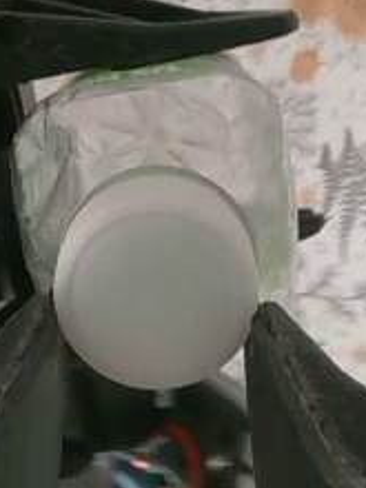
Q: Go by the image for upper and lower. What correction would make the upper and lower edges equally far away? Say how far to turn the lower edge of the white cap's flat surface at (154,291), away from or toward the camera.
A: turn it 21 degrees toward the camera
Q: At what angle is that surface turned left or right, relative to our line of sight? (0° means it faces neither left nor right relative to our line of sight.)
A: 1 degree right
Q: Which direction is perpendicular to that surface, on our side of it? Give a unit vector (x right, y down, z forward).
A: x=0.04, y=0.31, z=-0.95
